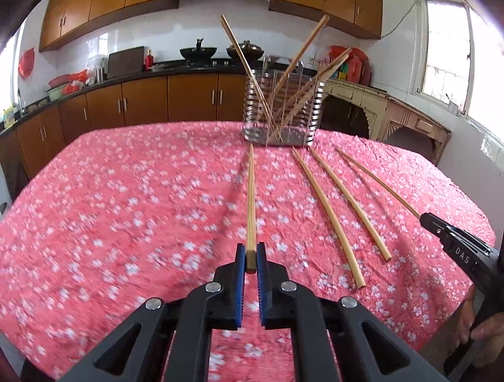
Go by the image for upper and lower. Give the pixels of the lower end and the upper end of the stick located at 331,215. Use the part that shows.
362,286 and 293,147
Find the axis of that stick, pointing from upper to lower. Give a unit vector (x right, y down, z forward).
(0.06, 0.59, -0.81)
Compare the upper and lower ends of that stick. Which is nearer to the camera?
Lower
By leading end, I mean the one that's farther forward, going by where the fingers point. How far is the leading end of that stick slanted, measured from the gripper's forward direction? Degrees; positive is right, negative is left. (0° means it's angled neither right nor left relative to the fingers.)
-3
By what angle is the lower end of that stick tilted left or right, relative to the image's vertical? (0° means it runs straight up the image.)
26 degrees right
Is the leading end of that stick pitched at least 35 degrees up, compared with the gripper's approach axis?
Nope
